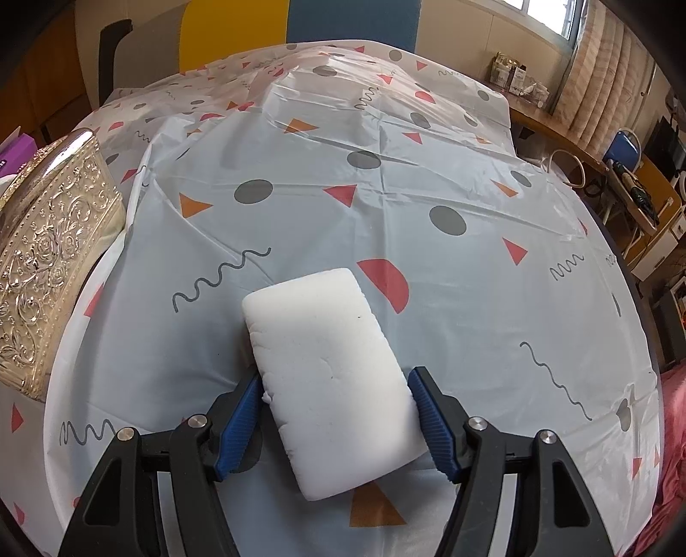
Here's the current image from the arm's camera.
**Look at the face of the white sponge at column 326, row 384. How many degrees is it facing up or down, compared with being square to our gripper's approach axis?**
43 deg up

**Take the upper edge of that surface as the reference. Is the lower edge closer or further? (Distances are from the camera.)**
Closer

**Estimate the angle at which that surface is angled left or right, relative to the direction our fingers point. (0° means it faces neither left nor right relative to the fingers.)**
4 deg right

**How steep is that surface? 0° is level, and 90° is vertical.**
3 deg

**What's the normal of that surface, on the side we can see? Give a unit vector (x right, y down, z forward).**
x=0.08, y=-0.53, z=-0.84

